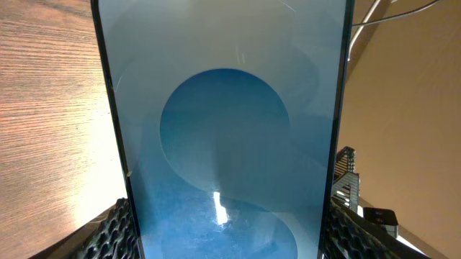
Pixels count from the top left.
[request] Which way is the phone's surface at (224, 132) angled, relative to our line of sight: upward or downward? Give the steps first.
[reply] Normal (right, down, forward): (-0.02, 0.29, -0.96)
Result: Downward.
